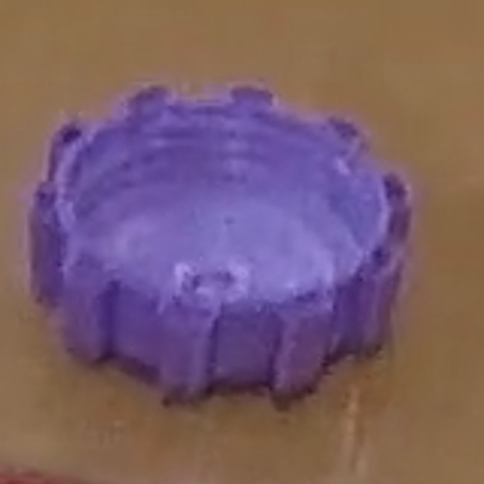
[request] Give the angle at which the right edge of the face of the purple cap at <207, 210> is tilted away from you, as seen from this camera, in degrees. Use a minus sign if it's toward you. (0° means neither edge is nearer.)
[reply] 1
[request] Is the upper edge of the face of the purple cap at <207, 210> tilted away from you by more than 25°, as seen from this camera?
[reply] yes
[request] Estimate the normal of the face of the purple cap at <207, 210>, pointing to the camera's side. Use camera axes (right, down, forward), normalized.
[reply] x=0.02, y=-0.72, z=-0.69
